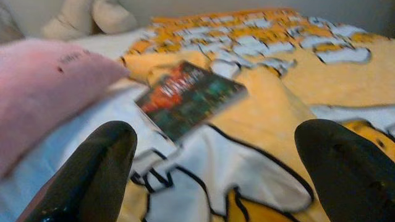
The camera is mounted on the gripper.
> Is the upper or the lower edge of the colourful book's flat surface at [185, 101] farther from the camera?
Upper.
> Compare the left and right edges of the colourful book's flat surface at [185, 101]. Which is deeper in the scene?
Left.
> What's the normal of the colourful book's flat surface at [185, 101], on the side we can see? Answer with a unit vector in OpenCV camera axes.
(-0.44, -0.71, -0.56)
